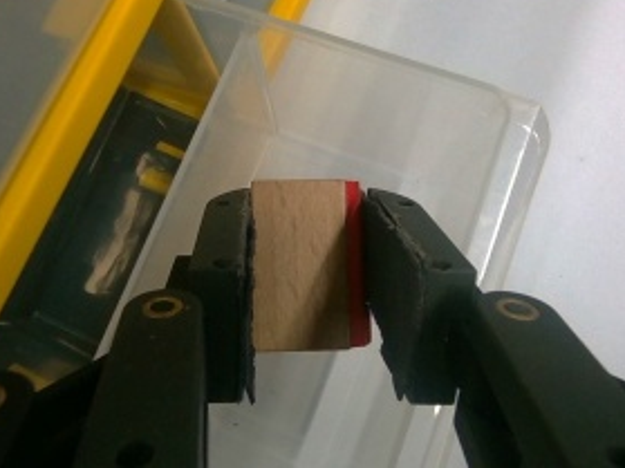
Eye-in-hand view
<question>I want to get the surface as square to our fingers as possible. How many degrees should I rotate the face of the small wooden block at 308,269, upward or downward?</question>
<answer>turn it down by 26°</answer>
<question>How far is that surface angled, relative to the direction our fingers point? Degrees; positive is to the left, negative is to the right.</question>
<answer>-1</answer>
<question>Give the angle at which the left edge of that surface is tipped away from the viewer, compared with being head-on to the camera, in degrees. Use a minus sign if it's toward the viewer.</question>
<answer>-6</answer>
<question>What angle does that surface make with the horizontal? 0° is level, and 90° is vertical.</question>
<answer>10°</answer>
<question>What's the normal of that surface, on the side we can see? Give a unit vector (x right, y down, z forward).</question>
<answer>(0.11, -0.07, -0.99)</answer>
